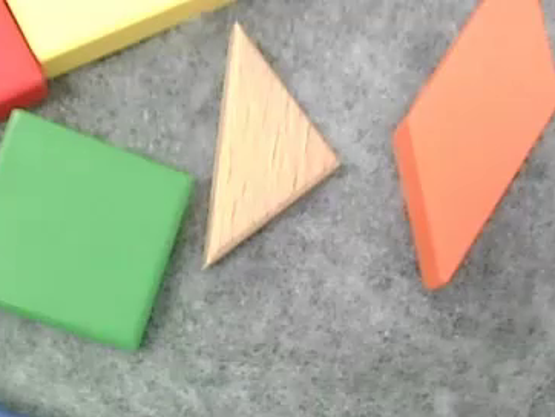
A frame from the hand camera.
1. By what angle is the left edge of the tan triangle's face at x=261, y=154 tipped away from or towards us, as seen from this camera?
13° towards
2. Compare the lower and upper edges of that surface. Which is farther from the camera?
Upper
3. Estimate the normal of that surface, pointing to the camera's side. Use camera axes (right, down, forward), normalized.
x=0.23, y=-0.31, z=-0.92
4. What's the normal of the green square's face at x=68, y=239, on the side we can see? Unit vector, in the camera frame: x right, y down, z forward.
x=0.25, y=-0.26, z=-0.93
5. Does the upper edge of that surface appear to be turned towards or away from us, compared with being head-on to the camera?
Away
